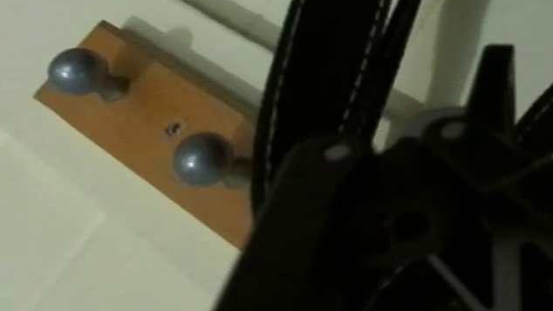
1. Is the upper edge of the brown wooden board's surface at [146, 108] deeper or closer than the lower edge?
deeper
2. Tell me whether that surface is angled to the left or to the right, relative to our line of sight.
left
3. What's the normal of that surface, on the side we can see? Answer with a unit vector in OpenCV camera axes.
[-0.53, -0.26, -0.81]
